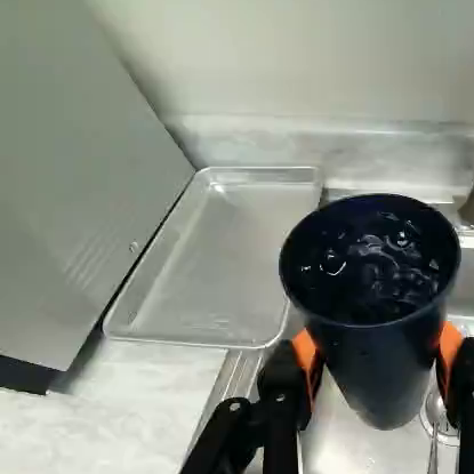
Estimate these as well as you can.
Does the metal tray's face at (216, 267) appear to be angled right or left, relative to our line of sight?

Left.

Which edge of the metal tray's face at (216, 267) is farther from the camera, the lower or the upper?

The upper edge.

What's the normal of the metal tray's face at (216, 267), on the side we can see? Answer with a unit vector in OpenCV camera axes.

(-0.42, -0.63, -0.66)

